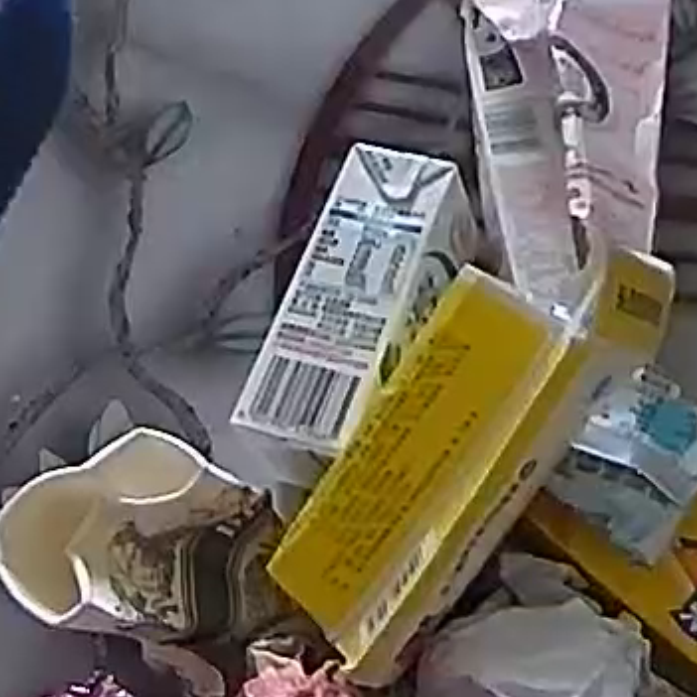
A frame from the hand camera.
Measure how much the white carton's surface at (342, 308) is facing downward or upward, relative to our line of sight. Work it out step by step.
Normal (right, down, forward): [-0.26, -0.45, -0.86]
Result: Upward by 29°
